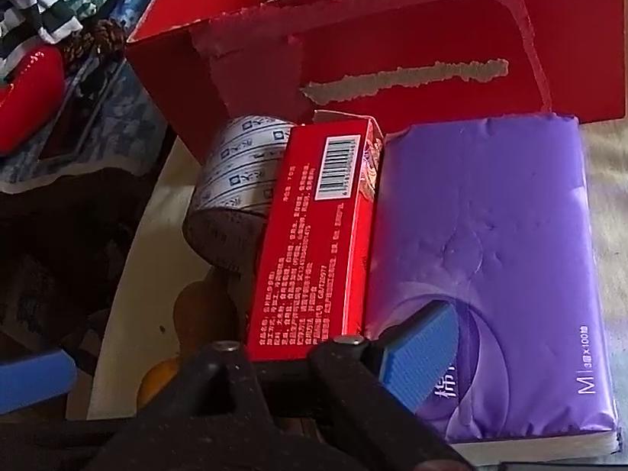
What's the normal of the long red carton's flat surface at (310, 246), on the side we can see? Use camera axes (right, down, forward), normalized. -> x=-0.38, y=-0.52, z=-0.76
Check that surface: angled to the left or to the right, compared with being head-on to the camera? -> Left.
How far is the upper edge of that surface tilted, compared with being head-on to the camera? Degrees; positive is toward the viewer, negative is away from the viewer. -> -33
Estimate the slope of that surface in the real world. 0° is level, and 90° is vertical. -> 4 deg.
